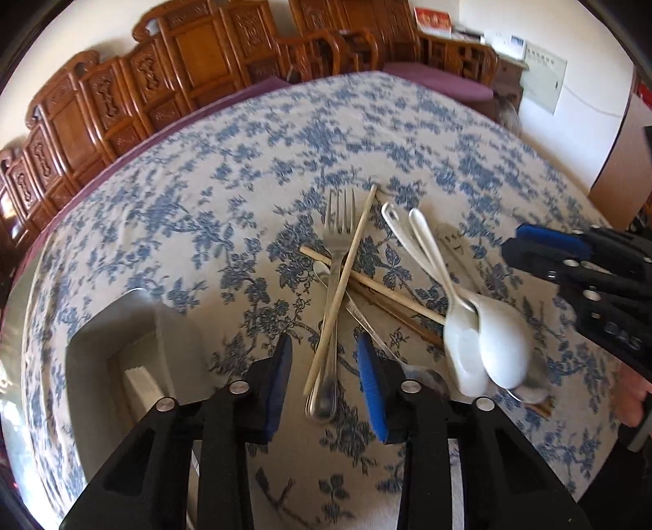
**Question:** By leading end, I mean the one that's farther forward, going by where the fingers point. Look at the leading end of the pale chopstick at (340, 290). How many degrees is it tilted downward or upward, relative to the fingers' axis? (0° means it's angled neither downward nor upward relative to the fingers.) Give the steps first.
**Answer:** Ends: upper (373, 184); lower (305, 396)
Axis, lower to upper (right, down, forward): (0.30, -0.81, 0.50)
Fingers: (-0.01, -0.22, 0.98)
Result: up by 46°

